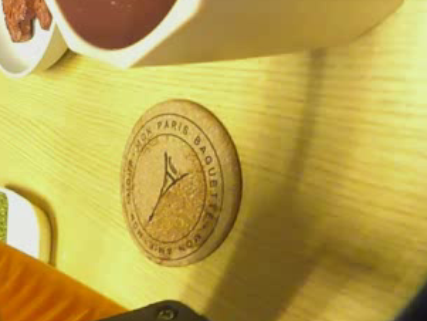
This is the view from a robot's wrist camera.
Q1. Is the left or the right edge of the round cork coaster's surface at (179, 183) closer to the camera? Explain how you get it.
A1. Normal (right, down, forward): (-0.70, 0.09, -0.71)
Result: the right edge

